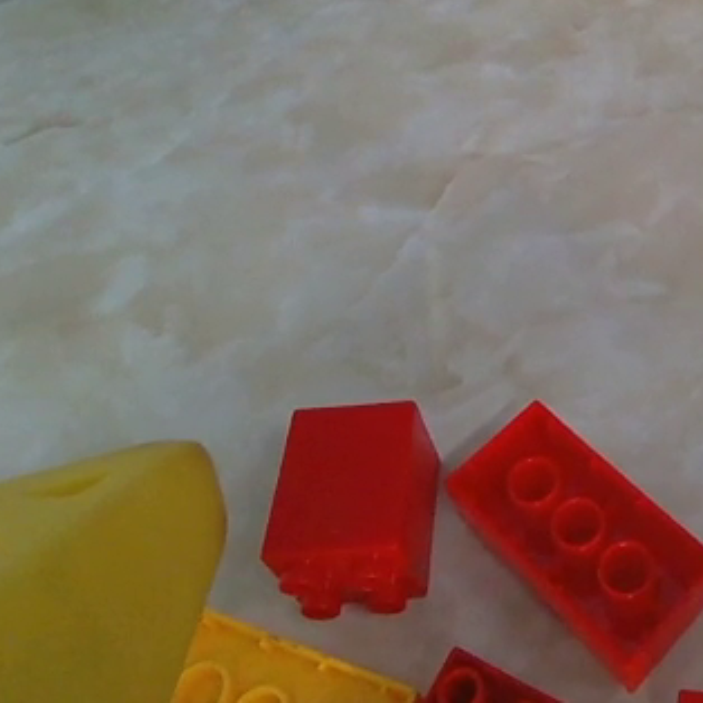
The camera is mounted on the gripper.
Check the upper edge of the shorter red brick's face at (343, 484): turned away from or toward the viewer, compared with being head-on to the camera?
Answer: away
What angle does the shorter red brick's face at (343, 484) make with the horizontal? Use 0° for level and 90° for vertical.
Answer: 0 degrees
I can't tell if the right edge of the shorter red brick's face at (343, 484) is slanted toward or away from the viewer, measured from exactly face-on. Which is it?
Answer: toward
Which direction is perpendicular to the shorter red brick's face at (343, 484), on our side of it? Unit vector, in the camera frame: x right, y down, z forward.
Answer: (-0.27, -0.56, -0.78)
